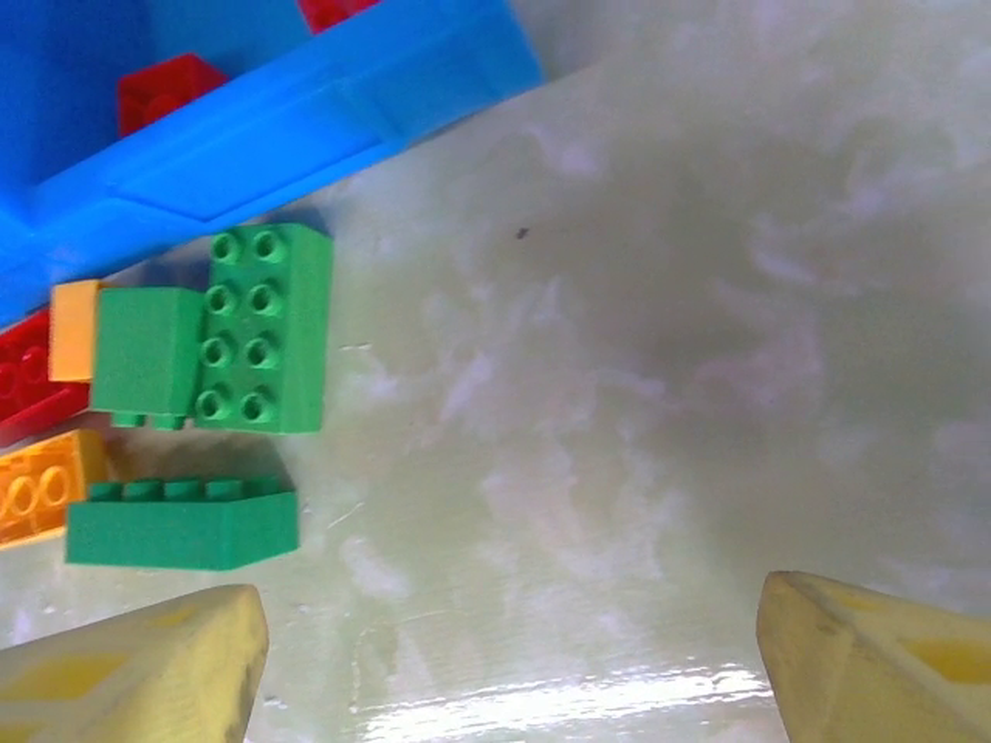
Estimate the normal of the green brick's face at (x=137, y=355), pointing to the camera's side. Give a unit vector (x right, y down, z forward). [-0.31, -0.06, -0.95]
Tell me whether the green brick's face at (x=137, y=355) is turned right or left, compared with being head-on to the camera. Left.
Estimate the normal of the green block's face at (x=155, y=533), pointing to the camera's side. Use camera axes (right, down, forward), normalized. [-0.33, -0.08, -0.94]
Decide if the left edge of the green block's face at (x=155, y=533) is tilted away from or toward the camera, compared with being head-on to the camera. Away from the camera.
